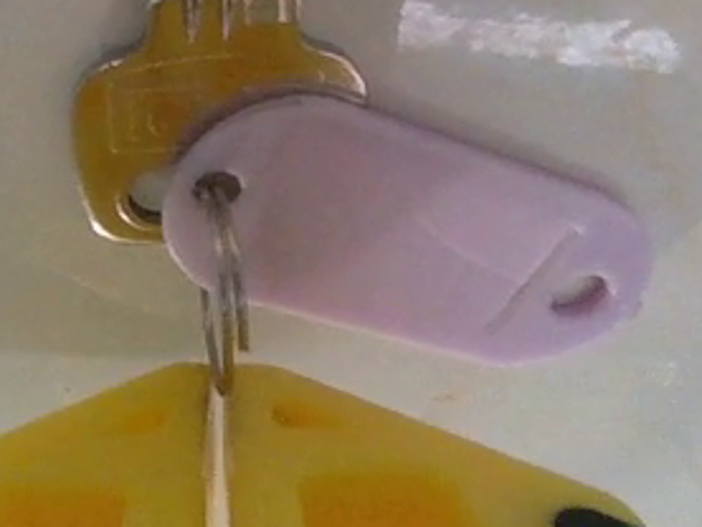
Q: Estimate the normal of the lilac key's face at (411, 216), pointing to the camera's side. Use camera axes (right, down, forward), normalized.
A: [0.22, 0.69, -0.69]
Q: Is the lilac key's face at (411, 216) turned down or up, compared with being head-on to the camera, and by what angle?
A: Down by 43°.
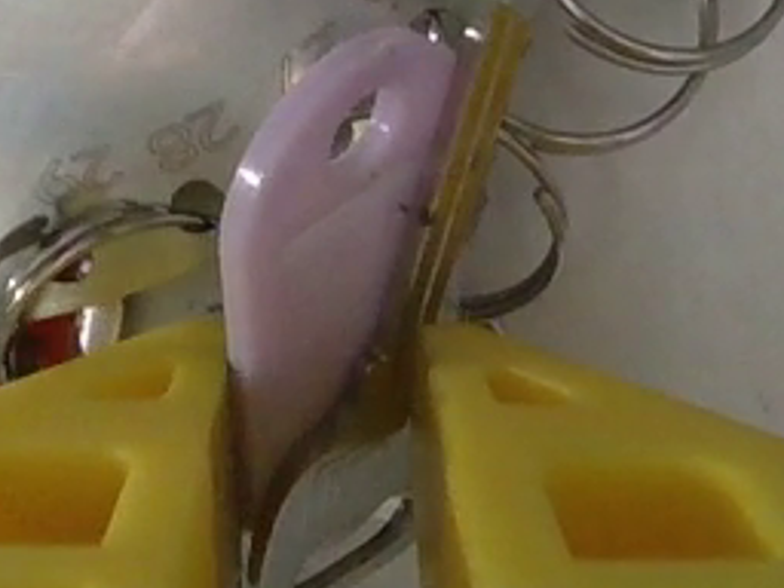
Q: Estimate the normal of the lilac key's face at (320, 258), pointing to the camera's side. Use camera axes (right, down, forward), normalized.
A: [0.62, 0.40, -0.68]
